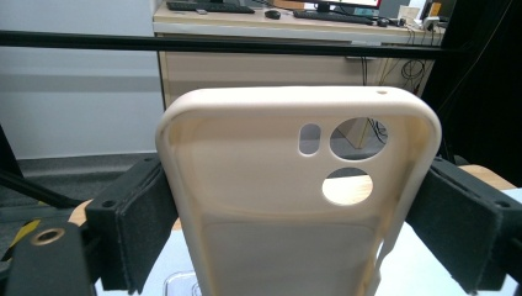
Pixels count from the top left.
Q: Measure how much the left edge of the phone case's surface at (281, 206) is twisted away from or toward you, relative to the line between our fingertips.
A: toward by 1 deg
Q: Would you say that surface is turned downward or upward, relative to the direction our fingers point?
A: down
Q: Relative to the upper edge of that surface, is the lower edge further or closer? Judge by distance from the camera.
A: further
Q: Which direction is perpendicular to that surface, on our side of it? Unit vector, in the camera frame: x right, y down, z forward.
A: (0.02, 0.46, -0.89)
